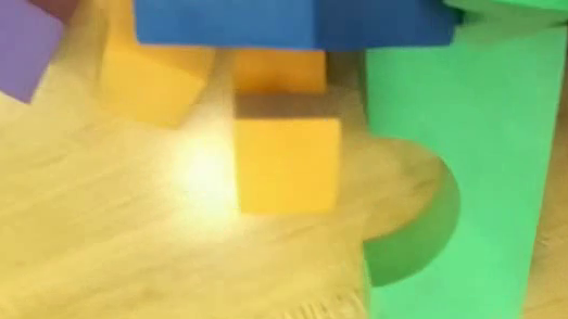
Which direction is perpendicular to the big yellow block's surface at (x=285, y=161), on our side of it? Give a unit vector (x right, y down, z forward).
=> (0.04, 0.52, -0.85)
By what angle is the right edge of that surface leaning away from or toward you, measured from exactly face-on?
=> away from me by 3°
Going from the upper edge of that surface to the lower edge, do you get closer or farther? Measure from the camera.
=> farther
